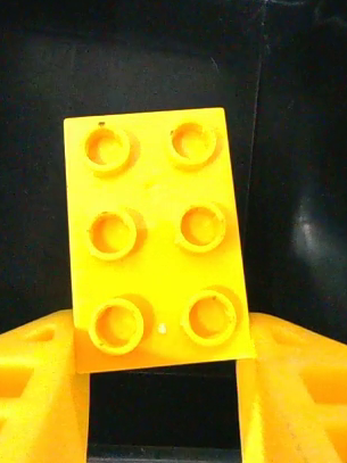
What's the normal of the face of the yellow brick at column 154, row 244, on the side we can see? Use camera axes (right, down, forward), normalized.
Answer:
x=0.07, y=-0.02, z=-1.00
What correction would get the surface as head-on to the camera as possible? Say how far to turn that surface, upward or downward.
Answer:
0°.
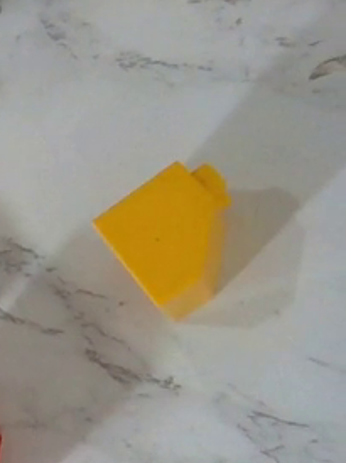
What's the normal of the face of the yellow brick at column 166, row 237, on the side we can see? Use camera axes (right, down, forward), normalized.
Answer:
x=-0.12, y=-0.25, z=-0.96
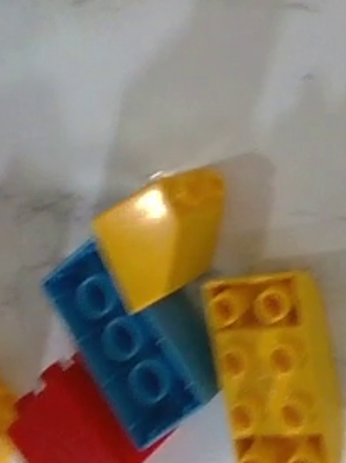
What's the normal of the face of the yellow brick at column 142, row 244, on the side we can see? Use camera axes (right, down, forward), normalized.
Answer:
x=-0.49, y=0.22, z=-0.84
